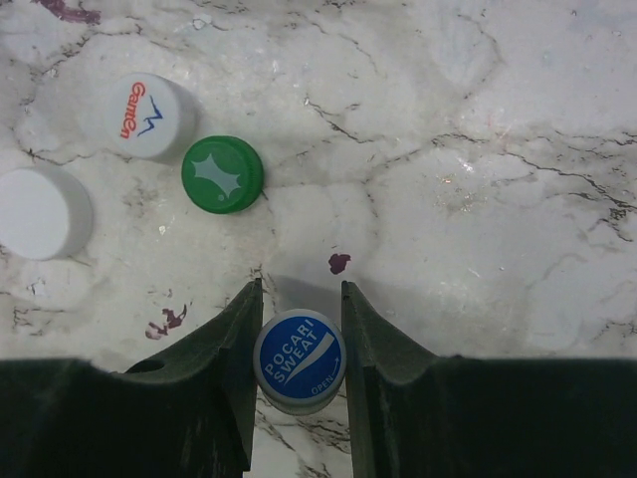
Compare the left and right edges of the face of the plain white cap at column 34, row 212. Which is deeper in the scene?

left

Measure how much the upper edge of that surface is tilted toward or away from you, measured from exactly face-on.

9° toward

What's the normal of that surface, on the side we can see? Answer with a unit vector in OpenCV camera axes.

x=-0.07, y=0.17, z=-0.98

